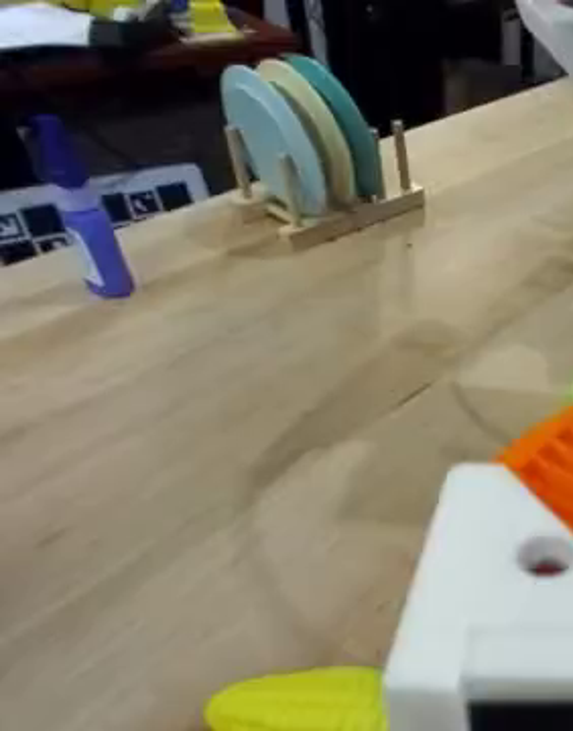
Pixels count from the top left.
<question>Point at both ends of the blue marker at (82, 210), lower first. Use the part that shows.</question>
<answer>(118, 297) and (42, 116)</answer>
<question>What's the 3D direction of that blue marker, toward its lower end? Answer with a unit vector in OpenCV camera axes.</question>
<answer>x=0.23, y=0.85, z=0.47</answer>
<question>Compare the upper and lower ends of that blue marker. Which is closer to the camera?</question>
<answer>The upper end</answer>
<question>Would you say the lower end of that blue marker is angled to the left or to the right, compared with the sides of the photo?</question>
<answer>To the right</answer>
